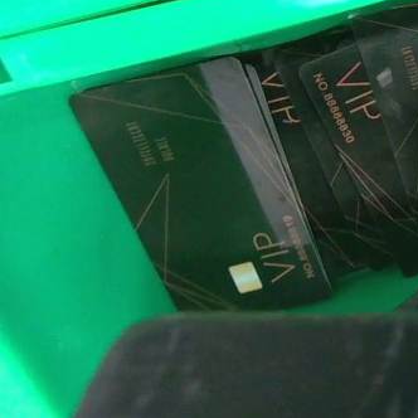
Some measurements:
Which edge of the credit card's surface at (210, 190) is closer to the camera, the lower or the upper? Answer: the upper edge
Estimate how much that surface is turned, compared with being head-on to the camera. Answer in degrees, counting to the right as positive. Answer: -21
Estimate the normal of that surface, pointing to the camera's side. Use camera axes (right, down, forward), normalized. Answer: (-0.34, 0.38, -0.86)
